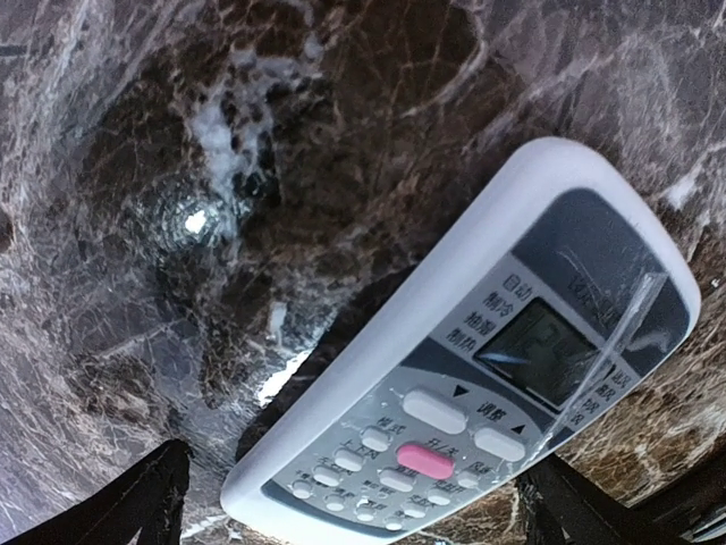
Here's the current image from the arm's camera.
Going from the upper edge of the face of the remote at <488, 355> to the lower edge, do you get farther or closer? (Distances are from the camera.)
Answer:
Farther
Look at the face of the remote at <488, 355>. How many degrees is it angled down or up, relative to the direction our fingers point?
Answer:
1 degree down
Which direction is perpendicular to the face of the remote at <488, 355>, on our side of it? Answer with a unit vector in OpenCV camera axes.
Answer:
x=-0.07, y=0.44, z=-0.89
